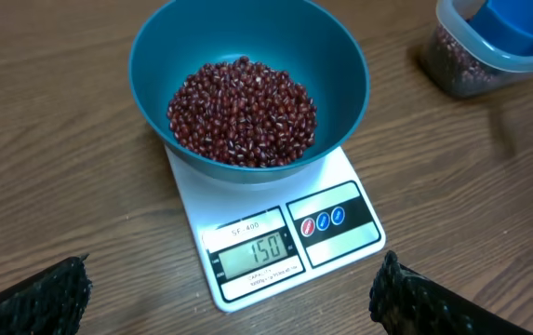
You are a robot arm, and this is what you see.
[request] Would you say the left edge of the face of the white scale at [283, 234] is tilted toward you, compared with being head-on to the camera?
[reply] Yes.
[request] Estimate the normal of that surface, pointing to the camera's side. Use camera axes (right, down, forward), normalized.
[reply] [0.21, -0.34, -0.92]
